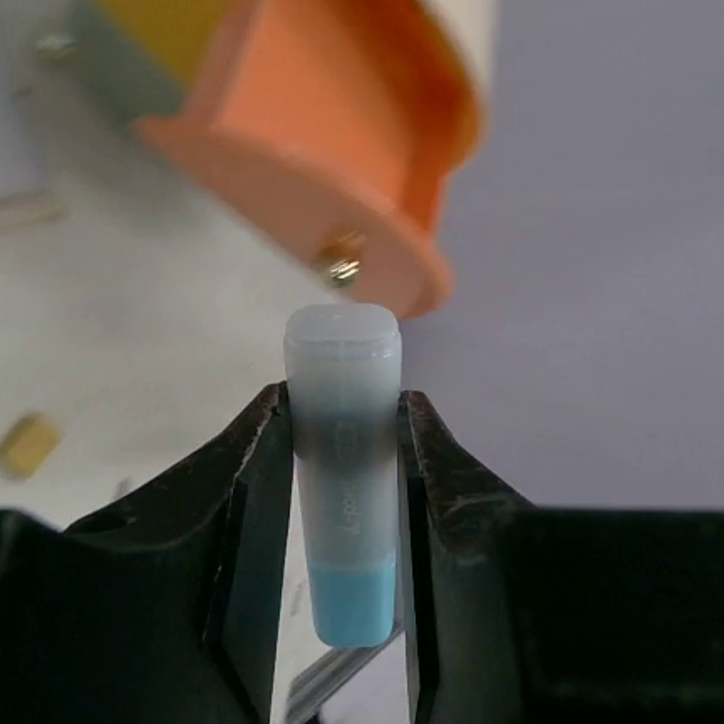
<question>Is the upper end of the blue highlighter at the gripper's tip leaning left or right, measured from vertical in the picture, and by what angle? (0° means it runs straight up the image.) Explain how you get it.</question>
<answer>Ends: upper [341, 304]; lower [354, 647]
Result: left by 2°</answer>
